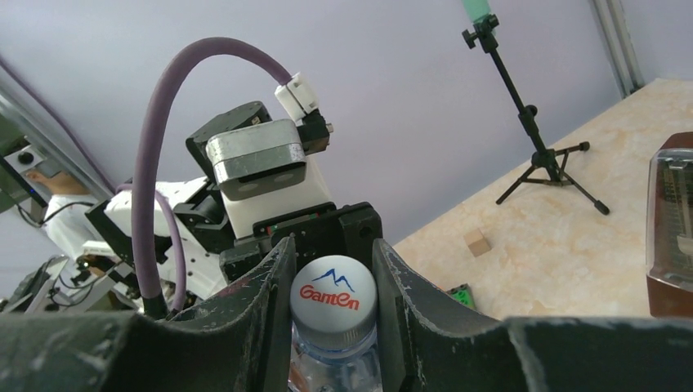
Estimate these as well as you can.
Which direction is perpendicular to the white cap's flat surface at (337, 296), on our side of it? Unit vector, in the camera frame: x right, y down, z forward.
(-0.05, -0.66, -0.75)
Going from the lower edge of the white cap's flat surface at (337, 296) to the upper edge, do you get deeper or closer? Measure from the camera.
deeper
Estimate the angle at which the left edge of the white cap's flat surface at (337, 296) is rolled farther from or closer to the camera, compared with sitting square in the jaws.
farther by 4°
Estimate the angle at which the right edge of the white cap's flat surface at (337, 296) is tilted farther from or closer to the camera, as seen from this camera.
closer by 5°
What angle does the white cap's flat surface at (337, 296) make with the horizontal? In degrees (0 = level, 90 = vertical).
38°
